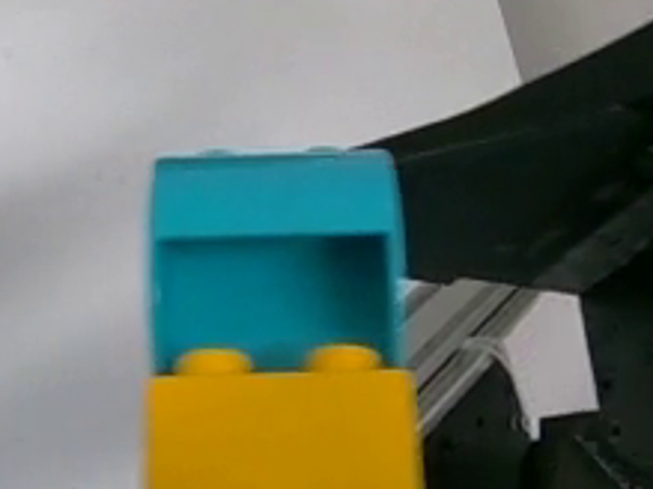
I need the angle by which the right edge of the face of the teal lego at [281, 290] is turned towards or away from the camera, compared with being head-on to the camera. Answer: Away from the camera by 2 deg
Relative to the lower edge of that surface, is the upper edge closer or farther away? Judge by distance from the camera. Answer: Farther away
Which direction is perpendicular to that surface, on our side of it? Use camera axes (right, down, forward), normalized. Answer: [0.06, -0.24, -0.97]
